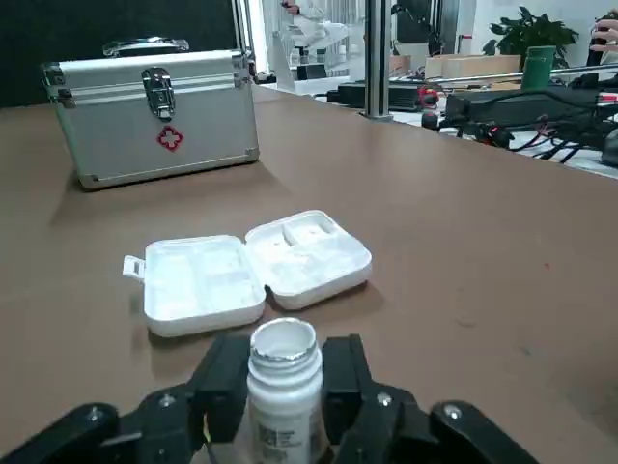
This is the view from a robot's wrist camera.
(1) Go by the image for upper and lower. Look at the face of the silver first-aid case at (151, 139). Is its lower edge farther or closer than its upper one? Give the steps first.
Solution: Normal (right, down, forward): x=0.39, y=0.40, z=-0.83
Result: farther
